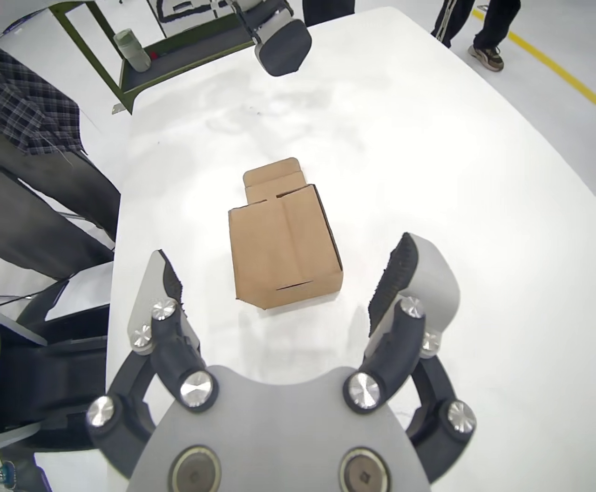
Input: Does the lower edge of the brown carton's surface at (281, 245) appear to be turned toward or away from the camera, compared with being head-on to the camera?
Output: Toward.
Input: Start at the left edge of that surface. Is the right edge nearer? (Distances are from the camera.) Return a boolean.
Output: True
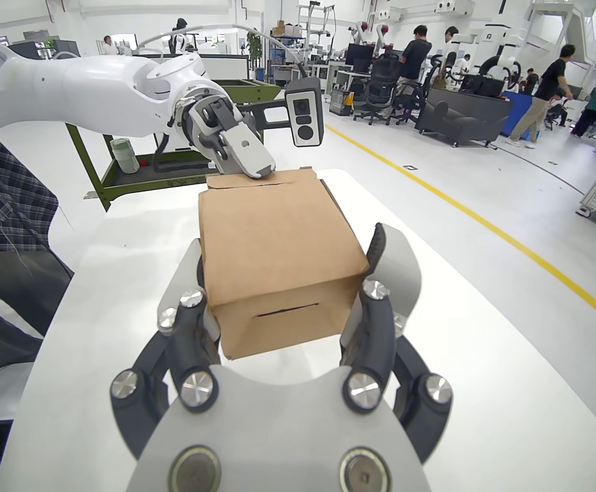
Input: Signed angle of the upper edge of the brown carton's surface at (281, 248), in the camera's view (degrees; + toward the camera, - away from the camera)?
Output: -32
